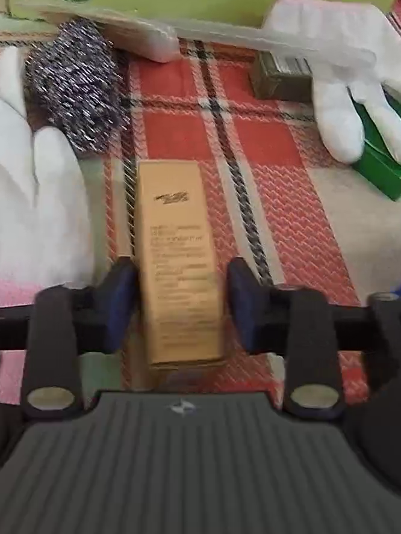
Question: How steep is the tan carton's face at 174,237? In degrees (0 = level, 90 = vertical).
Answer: 7 deg

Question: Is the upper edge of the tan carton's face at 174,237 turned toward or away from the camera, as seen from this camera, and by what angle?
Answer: away by 33 deg

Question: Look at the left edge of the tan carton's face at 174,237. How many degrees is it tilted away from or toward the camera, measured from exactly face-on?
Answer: toward by 3 deg

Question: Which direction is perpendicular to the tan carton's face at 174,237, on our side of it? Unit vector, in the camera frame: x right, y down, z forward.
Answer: (0.10, -0.49, -0.87)

